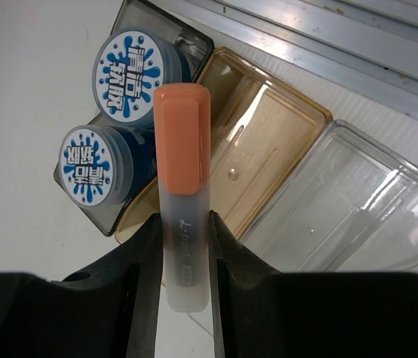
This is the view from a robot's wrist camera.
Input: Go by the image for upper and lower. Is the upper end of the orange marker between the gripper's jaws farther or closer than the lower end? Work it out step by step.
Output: Ends: upper (182, 84); lower (186, 311)
Axis, lower to upper (right, down, forward): [0.02, -0.92, -0.38]
Result: Closer
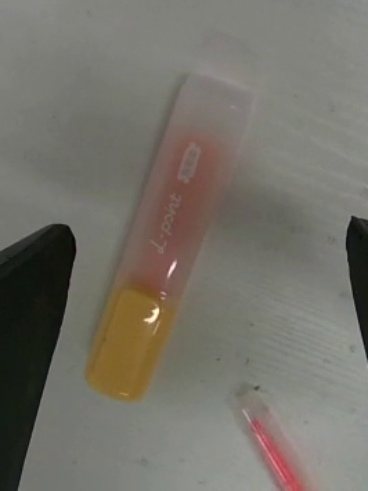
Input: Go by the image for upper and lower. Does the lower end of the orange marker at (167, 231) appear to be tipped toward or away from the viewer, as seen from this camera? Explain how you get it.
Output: Ends: lower (109, 395); upper (221, 80)
Axis, upper to lower (right, down, forward): [-0.32, 0.91, 0.27]
Result: Away
